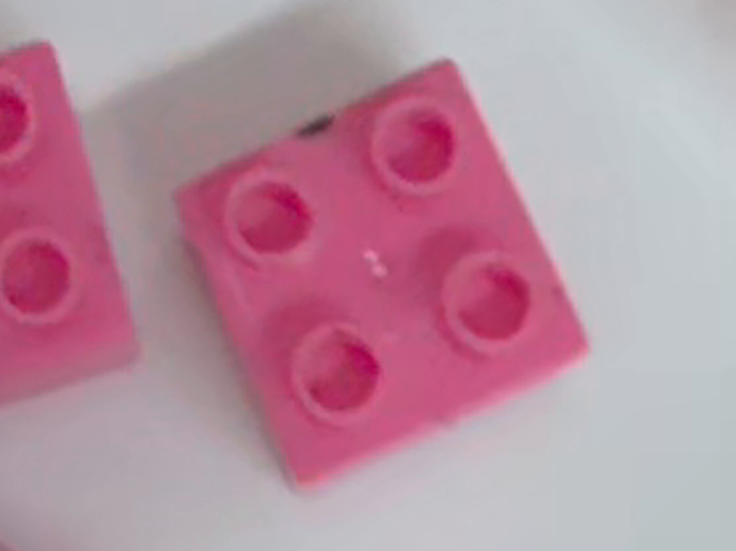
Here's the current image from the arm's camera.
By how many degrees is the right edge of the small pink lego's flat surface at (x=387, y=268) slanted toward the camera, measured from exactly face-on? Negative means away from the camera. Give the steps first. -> Normal (right, down, forward): [0.07, -0.15, -0.99]
Result: -5
